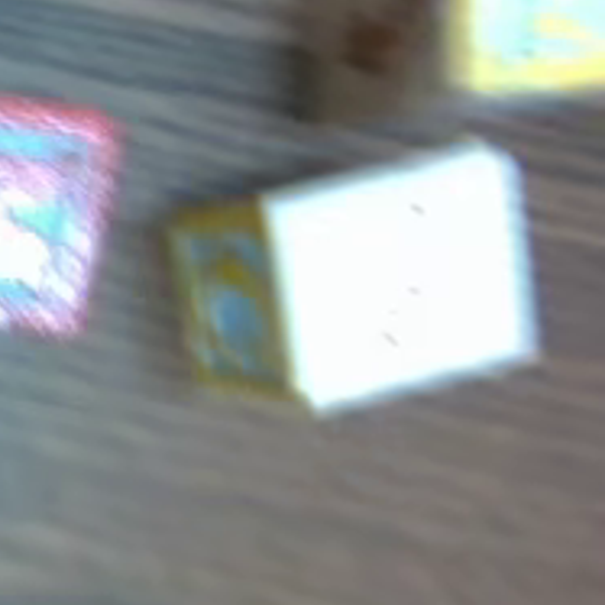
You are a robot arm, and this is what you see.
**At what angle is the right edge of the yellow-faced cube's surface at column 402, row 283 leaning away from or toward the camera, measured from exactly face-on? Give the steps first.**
Normal (right, down, forward): (0.53, 0.05, -0.85)
Result: Away from the camera by 36°.

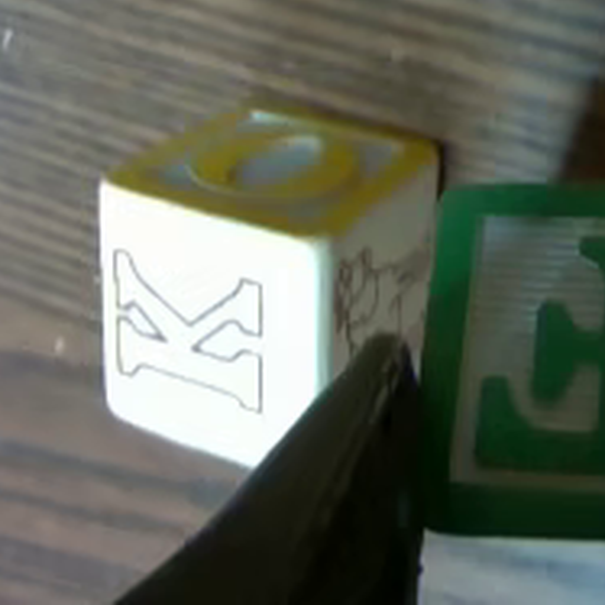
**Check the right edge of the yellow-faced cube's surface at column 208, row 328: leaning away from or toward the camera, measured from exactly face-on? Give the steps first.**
Normal (right, down, forward): (-0.53, 0.43, -0.73)
Result: Toward the camera.

